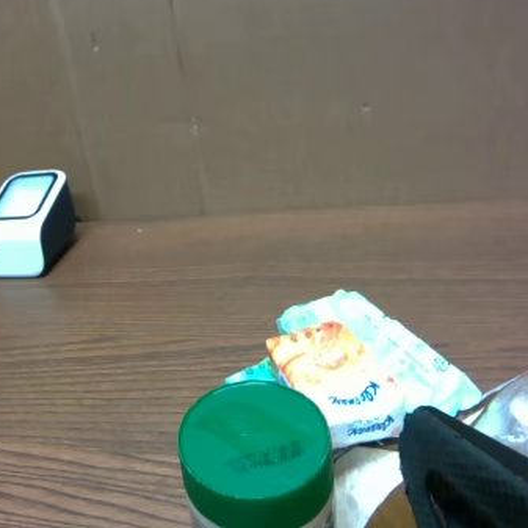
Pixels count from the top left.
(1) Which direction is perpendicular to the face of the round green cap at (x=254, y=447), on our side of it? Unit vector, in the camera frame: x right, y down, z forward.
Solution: [-0.09, -0.86, -0.49]
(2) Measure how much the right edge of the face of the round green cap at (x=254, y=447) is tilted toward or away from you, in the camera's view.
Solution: toward by 6 deg
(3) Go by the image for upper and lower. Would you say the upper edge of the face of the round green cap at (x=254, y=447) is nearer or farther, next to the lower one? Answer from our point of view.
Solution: farther
